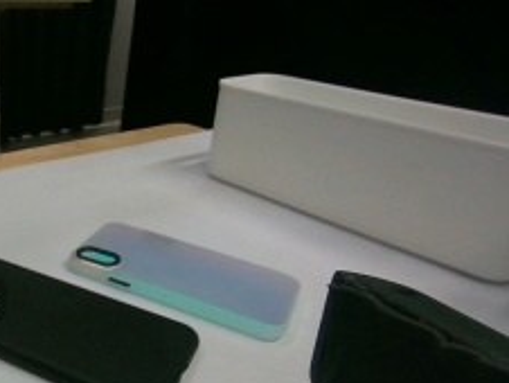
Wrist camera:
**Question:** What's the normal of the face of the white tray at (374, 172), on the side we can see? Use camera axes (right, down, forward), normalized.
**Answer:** [-0.53, 0.25, -0.81]

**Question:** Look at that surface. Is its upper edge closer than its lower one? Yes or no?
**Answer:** Yes

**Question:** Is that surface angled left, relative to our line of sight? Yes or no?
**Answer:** Yes

